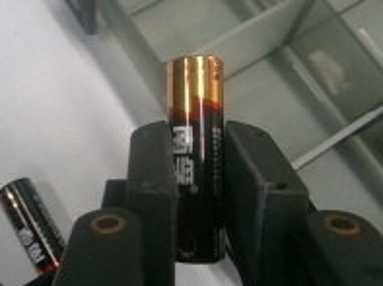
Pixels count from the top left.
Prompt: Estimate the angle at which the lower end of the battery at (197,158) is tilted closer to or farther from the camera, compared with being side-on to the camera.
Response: 3° closer

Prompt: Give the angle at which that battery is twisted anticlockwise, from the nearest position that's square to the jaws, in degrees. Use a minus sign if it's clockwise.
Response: 3

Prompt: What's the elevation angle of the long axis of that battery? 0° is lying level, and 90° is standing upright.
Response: 10°

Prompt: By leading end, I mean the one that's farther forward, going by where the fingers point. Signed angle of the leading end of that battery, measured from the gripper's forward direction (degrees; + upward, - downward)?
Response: 67

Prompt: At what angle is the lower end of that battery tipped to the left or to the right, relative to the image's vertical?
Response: 3° right

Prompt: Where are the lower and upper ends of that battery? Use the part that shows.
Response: (202,261) and (191,56)

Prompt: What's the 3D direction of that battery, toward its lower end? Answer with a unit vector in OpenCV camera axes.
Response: [0.05, 0.99, -0.08]

